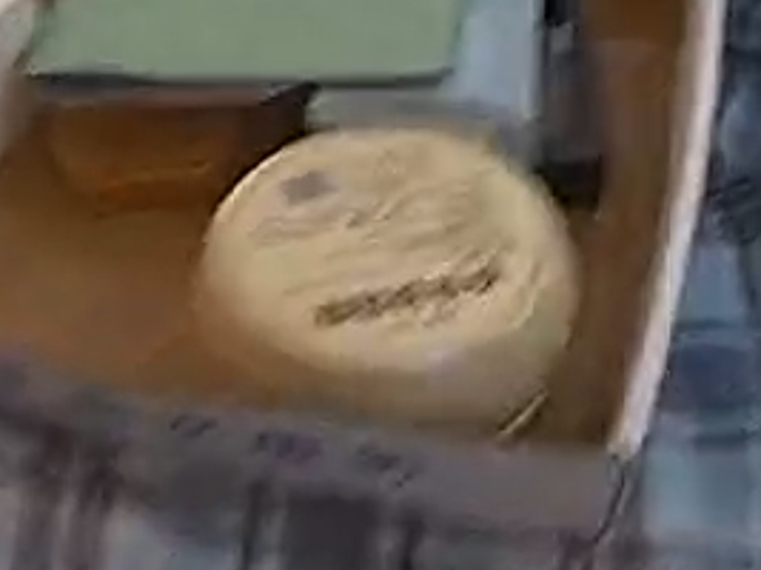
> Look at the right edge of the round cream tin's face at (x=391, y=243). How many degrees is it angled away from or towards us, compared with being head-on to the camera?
0 degrees
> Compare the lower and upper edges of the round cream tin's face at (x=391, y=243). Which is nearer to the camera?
lower
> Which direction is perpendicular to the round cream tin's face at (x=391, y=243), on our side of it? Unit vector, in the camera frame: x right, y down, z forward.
x=0.00, y=-0.57, z=-0.82
